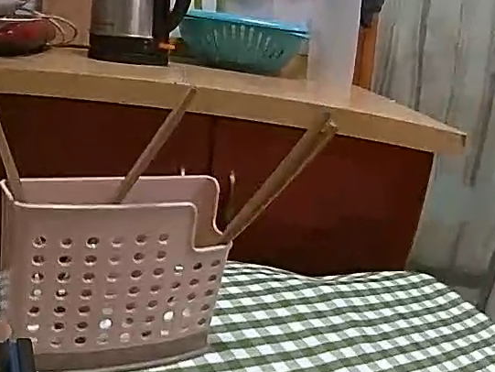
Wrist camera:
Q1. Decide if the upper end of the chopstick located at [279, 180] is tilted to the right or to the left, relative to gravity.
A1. to the right

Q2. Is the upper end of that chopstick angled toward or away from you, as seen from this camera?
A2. toward me

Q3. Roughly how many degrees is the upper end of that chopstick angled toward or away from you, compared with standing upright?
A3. 1 deg toward me

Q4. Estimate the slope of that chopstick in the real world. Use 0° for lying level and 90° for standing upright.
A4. 58 deg

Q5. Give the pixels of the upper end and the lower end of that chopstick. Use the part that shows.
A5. [334, 117] and [221, 241]

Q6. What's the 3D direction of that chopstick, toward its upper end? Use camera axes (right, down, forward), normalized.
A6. [0.66, -0.70, -0.26]

